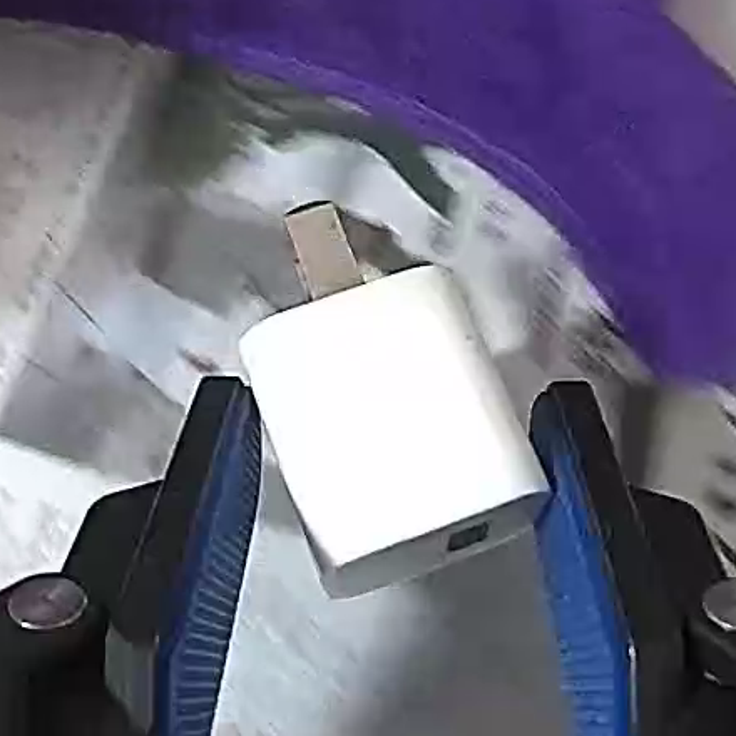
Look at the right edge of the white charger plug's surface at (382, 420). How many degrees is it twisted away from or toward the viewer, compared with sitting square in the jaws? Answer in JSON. {"direction": "toward", "degrees": 6}
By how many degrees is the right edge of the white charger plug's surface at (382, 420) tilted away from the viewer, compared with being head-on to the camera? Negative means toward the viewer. -7
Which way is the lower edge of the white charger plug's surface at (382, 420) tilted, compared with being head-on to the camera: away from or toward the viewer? Toward
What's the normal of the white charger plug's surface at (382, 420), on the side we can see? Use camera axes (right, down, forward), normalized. x=-0.13, y=-0.29, z=-0.95
